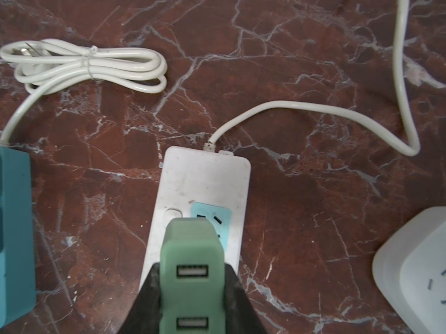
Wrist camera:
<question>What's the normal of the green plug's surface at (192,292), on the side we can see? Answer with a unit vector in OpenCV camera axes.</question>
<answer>[0.17, -0.07, -0.98]</answer>
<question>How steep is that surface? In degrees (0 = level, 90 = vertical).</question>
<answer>8°</answer>
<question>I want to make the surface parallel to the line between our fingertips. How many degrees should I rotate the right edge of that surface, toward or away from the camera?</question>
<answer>0°</answer>
